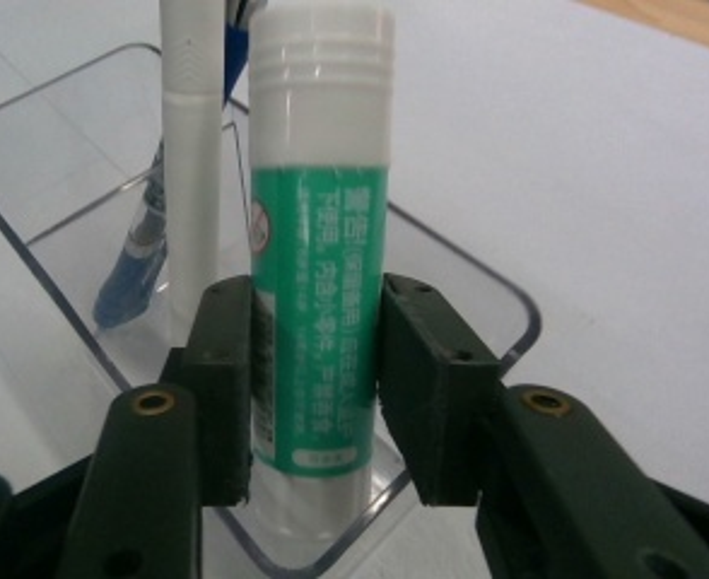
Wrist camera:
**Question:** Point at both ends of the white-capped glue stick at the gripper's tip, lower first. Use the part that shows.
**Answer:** (308, 537) and (328, 0)

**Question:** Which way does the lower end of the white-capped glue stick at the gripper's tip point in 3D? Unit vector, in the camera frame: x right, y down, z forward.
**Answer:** x=-0.05, y=0.98, z=0.21

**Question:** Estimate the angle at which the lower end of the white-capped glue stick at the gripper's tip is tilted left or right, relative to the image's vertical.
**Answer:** left by 2°

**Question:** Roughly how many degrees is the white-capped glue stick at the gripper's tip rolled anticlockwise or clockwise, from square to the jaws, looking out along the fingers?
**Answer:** clockwise by 1°

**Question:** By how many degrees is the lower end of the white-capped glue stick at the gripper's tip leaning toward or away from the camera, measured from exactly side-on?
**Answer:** away from the camera by 13°

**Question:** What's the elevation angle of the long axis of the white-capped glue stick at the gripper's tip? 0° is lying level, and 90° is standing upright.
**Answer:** 47°

